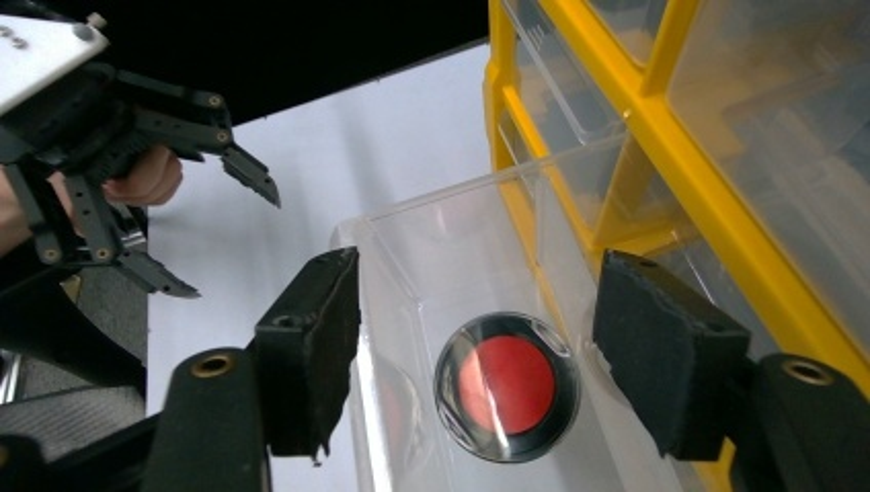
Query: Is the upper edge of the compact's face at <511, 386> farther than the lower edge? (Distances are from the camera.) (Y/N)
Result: Y
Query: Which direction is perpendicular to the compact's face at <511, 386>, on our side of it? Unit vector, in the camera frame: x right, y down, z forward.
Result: [-0.16, -0.47, -0.87]
